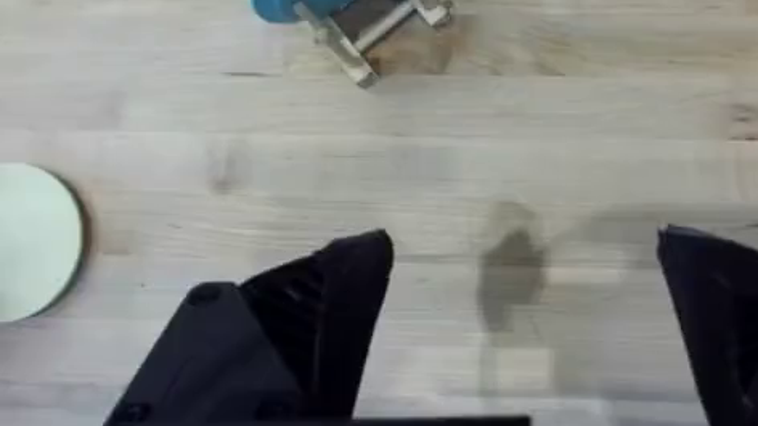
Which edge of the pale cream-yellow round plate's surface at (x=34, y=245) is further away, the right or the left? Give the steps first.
Normal (right, down, forward): (-0.30, -0.07, -0.95)
Result: Left.
